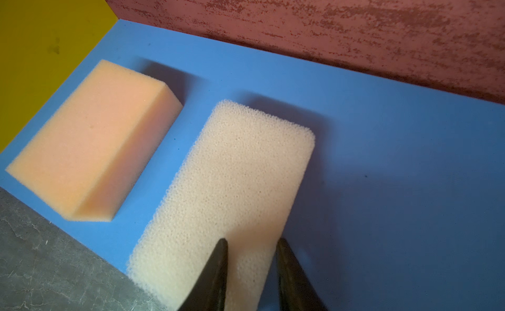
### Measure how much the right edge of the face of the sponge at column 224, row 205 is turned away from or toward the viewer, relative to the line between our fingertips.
9° toward.

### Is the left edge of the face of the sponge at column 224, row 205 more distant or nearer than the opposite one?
More distant.

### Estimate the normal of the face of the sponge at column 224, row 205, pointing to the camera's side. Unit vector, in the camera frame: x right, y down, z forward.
x=-0.13, y=-0.36, z=-0.92

